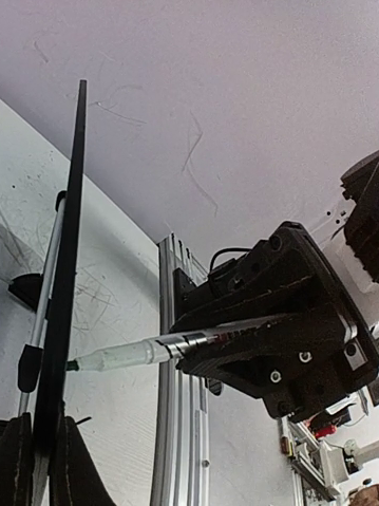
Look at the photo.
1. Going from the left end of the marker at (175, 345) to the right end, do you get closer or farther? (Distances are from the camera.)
Farther.
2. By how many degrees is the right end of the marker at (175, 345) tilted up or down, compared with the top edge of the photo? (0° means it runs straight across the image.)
Up by 14°.
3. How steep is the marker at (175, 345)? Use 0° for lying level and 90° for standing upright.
30°.
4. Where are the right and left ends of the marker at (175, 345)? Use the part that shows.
(283, 313) and (66, 368)
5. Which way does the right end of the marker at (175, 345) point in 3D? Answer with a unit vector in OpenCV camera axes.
[0.79, -0.09, 0.61]
